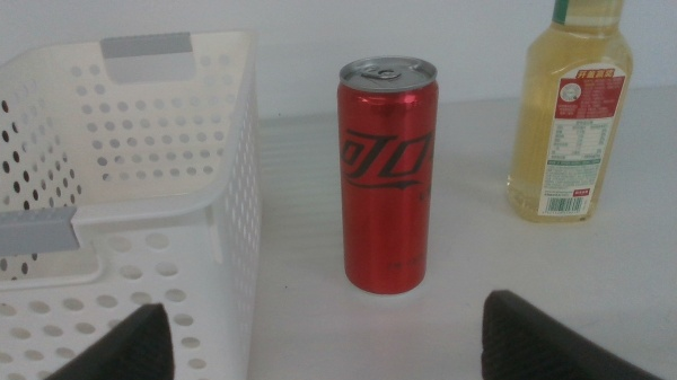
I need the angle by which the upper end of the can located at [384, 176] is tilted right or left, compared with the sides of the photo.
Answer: left by 3 degrees
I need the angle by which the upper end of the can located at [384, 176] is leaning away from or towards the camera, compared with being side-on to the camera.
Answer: towards the camera by 32 degrees
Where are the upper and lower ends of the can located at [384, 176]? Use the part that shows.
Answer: [378, 56] and [391, 293]
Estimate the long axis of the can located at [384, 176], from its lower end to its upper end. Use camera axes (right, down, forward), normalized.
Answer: [-0.10, -0.85, -0.52]
